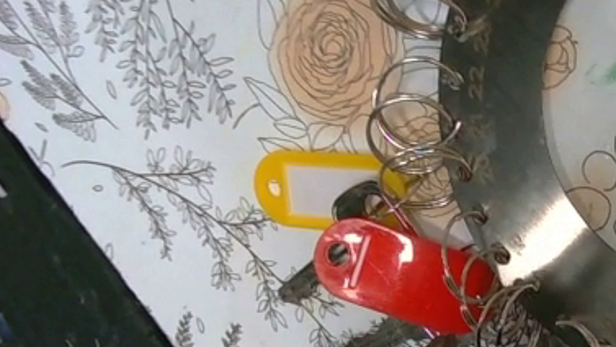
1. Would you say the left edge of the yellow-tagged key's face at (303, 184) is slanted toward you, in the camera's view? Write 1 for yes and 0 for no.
0
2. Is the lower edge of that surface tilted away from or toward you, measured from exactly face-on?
Away.
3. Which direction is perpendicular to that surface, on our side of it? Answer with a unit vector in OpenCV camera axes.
x=-0.57, y=0.13, z=-0.81
